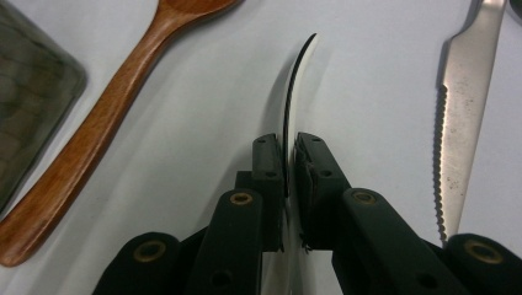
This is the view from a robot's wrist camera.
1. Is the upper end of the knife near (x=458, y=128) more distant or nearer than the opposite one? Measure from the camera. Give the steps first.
Ends: upper (x=476, y=1); lower (x=442, y=241)
Axis, lower to upper (right, down, forward): x=0.27, y=-0.95, z=0.19
Result: more distant
